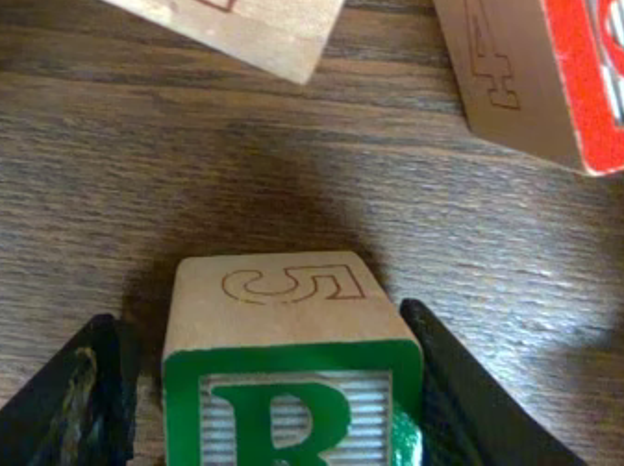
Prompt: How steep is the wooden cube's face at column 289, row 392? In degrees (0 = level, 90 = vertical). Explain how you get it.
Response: Normal (right, down, forward): [0.13, 0.31, -0.94]
Up: [0.15, 0.28, -0.95]
Result: 2 deg.

